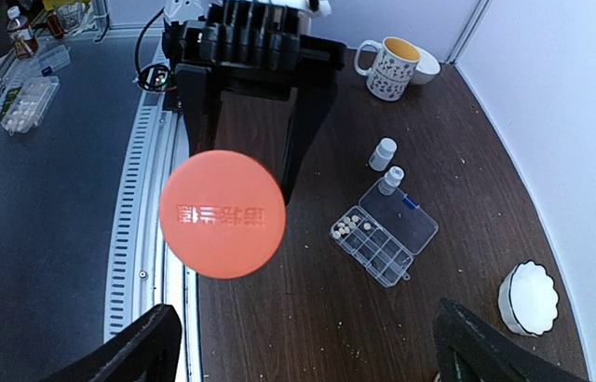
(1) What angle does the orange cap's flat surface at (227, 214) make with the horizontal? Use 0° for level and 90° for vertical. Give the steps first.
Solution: Normal (right, down, forward): x=0.10, y=0.02, z=-0.99
Up: x=0.18, y=-0.50, z=-0.85
Result: 32 deg.
